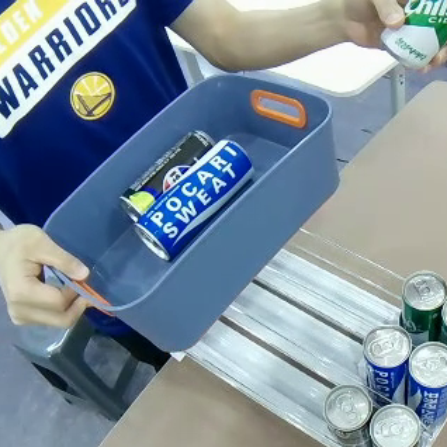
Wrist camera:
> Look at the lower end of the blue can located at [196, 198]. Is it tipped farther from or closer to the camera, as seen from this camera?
Closer to the camera
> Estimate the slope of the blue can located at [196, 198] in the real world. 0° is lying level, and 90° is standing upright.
2 degrees
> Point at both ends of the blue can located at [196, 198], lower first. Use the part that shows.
[151, 248] and [243, 149]
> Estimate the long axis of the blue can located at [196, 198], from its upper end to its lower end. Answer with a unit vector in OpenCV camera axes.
x=-0.63, y=0.71, z=-0.31
